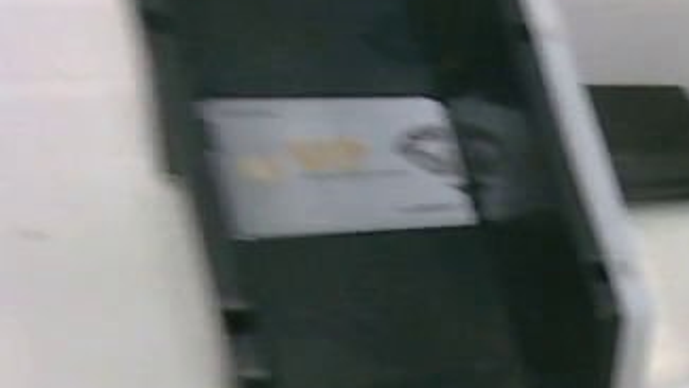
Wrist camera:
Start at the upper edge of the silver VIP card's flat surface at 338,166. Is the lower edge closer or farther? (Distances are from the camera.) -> closer
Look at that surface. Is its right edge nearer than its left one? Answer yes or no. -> no
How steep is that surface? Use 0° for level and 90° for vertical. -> 2 deg
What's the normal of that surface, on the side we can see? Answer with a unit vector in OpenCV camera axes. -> (0.15, -0.45, -0.88)
